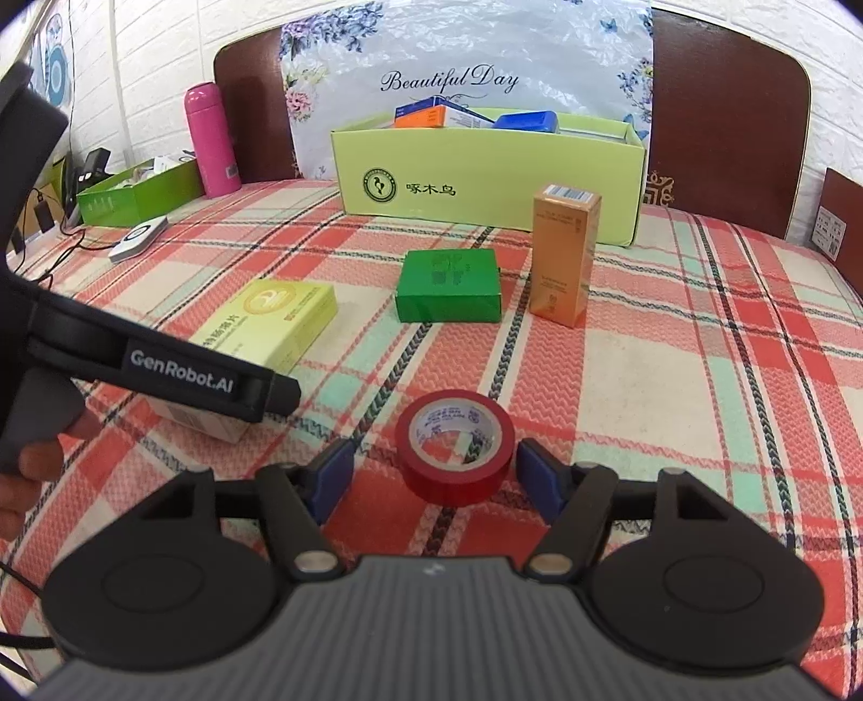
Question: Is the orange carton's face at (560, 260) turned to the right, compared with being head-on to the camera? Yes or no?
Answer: no

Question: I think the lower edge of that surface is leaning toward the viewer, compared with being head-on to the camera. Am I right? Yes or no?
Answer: no

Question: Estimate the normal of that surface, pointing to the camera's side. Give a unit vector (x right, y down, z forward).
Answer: [-0.56, 0.64, -0.53]

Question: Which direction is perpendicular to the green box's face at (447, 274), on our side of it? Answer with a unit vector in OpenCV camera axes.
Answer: [-0.05, -0.75, -0.66]

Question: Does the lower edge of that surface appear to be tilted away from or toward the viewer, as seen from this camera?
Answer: toward the viewer

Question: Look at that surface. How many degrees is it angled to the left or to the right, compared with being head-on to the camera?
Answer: to the left by 3 deg

